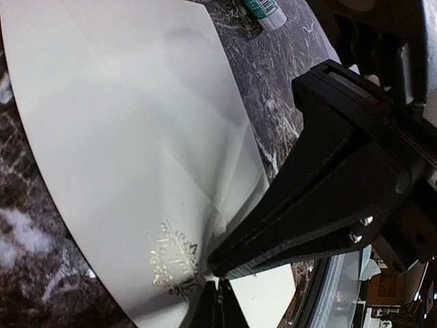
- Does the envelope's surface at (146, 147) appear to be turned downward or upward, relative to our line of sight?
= up
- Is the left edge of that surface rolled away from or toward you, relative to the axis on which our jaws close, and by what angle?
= toward by 49°
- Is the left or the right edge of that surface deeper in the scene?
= right
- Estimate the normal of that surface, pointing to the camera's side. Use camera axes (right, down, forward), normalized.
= [0.76, -0.12, -0.64]
